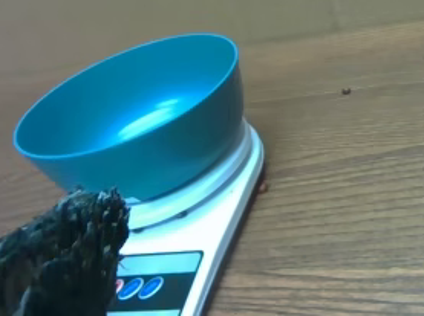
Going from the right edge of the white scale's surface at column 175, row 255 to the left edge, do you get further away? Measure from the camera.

Yes.

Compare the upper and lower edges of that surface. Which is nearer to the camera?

Lower.

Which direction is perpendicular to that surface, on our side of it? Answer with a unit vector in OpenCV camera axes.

(-0.37, -0.71, -0.60)

